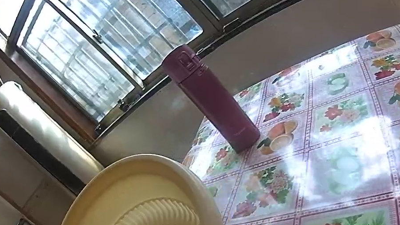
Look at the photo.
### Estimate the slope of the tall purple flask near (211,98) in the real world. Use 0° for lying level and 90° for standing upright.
89°

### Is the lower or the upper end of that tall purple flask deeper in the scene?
lower

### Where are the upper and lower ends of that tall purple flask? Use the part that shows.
(170,52) and (250,146)

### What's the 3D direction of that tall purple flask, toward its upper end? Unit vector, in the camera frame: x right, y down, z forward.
x=-0.63, y=-0.73, z=-0.26

